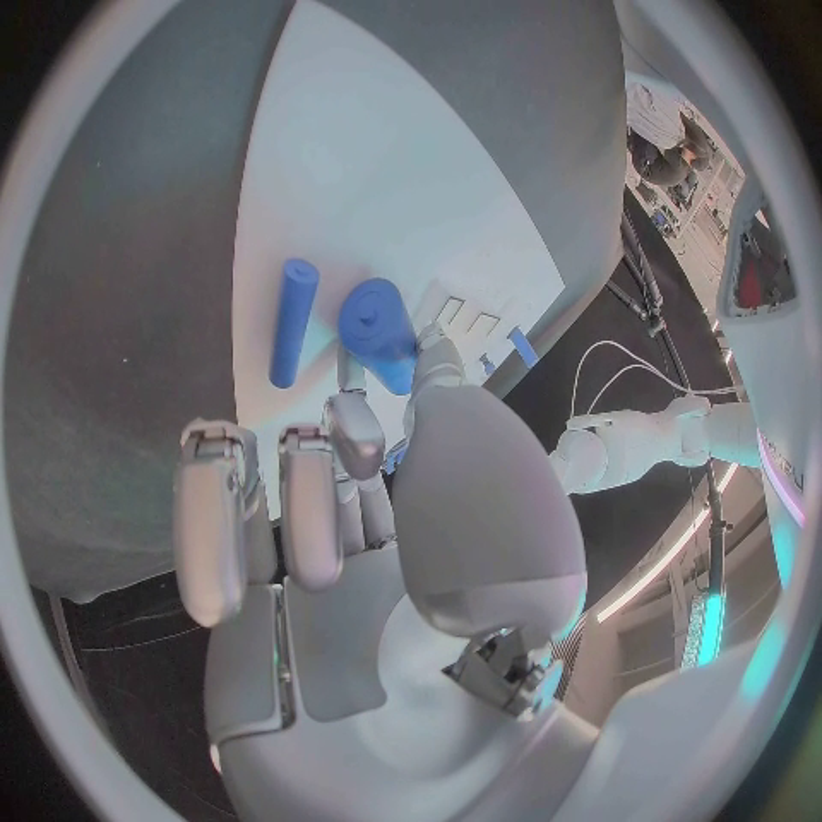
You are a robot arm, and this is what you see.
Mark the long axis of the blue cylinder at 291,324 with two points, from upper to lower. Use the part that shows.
304,261 and 281,388
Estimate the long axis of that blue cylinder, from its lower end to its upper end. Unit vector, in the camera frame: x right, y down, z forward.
[0.51, -0.58, -0.64]
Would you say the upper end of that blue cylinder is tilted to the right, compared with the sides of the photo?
Yes.
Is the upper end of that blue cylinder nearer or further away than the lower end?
Nearer.
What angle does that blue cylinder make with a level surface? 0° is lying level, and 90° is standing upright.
1 degree.
